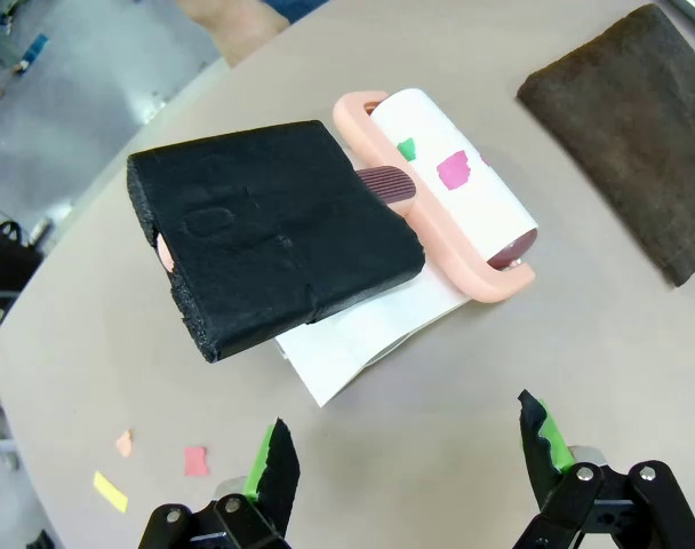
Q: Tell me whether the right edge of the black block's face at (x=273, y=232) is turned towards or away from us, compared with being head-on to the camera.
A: Away
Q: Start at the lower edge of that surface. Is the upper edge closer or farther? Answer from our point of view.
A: Farther
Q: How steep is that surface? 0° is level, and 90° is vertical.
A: 36 degrees
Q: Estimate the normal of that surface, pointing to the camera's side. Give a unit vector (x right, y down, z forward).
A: x=0.32, y=-0.46, z=-0.83
